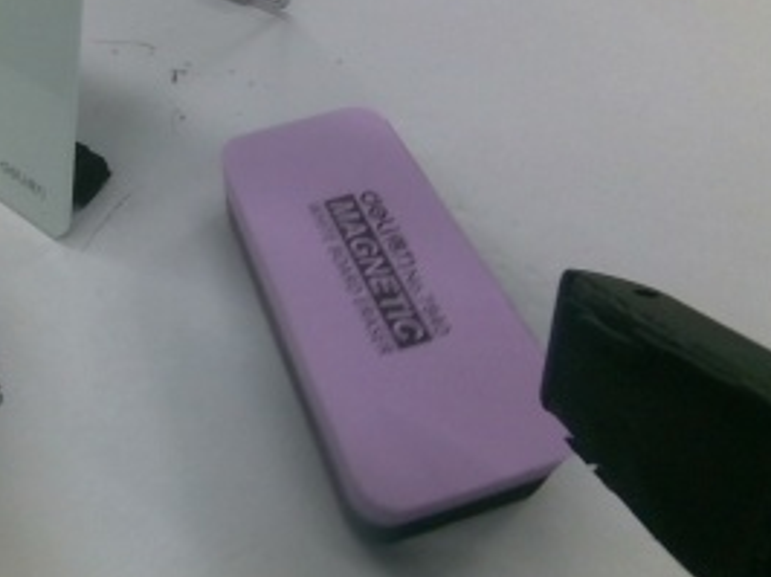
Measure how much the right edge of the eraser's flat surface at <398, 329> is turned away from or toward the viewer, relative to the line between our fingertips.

6 degrees toward the viewer

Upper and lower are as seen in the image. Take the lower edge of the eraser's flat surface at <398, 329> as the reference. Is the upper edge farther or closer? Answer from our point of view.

farther

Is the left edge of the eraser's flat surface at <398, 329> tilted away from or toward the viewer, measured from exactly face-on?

toward the viewer

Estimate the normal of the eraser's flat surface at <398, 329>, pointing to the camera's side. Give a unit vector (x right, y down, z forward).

[0.13, -0.53, -0.84]

